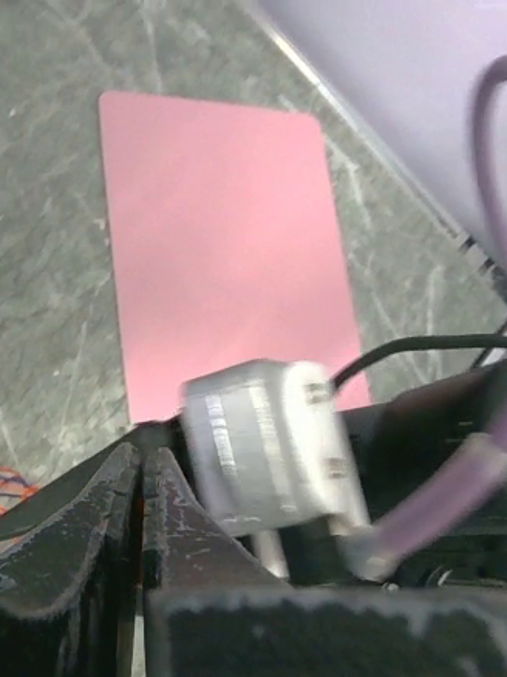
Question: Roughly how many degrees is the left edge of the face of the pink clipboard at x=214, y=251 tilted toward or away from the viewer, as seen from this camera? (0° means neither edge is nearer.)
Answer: 24 degrees toward the viewer

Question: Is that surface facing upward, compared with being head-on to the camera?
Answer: yes

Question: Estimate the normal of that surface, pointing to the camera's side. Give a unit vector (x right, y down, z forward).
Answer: (0.42, -0.29, -0.86)

